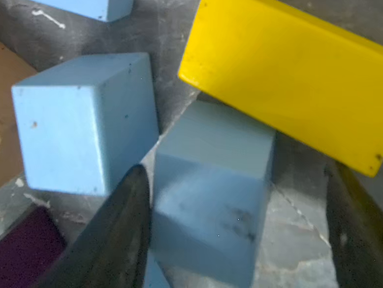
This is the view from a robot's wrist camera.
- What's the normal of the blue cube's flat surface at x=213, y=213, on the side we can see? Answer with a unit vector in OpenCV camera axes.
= (-0.27, 0.48, -0.84)
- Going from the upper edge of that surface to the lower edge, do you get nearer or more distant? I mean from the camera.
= more distant
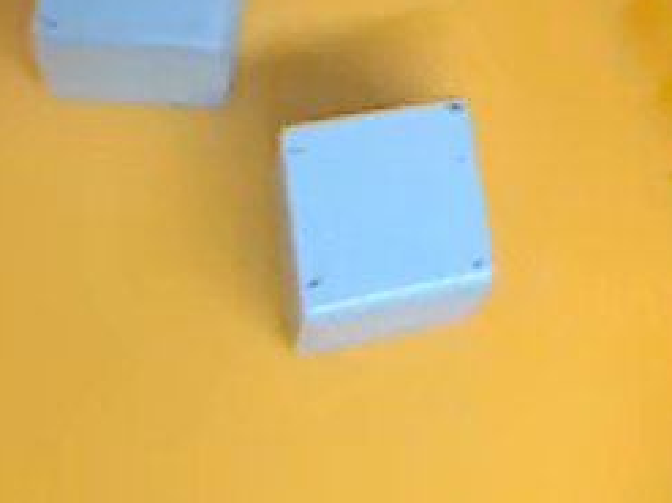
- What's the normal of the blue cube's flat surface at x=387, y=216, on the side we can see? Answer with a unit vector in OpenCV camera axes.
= (0.03, -0.21, -0.98)
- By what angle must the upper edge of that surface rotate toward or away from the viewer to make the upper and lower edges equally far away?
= turn it 13 degrees toward the viewer
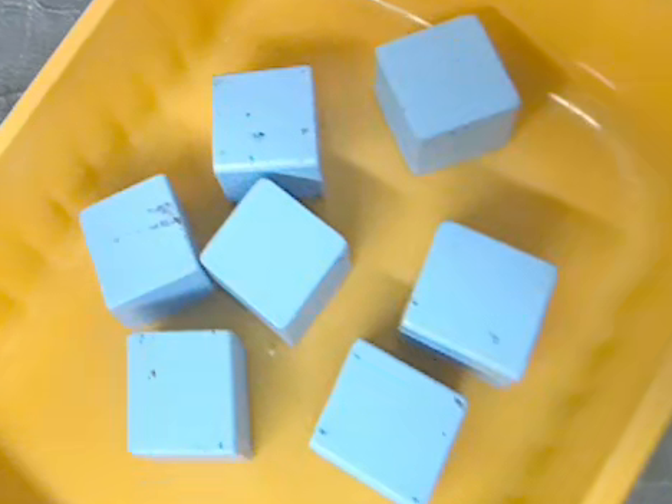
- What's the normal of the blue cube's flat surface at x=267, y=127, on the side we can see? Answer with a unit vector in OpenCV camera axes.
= (-0.09, -0.26, -0.96)
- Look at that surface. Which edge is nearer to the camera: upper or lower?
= lower
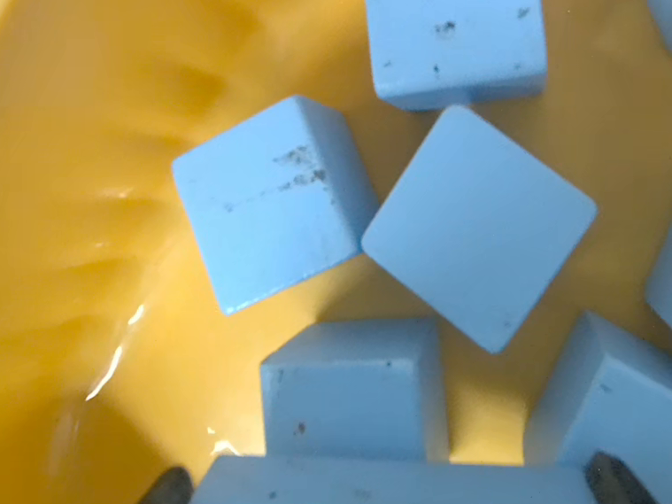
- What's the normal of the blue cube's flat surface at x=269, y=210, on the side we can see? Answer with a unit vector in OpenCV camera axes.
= (-0.30, 0.15, -0.94)
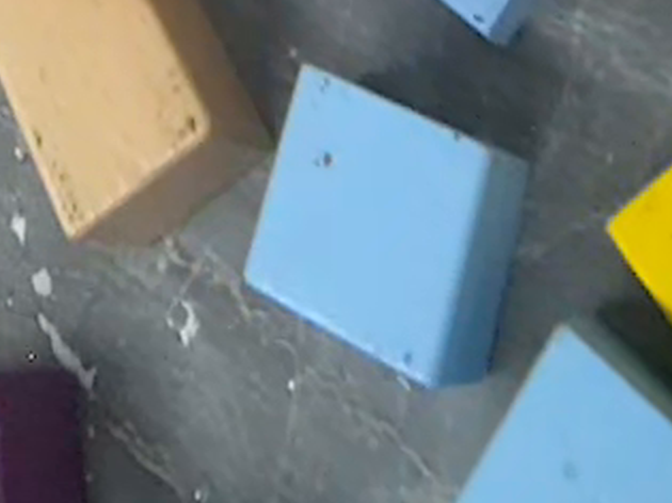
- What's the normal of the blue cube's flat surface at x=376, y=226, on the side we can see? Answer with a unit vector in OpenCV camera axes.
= (-0.29, -0.01, -0.96)
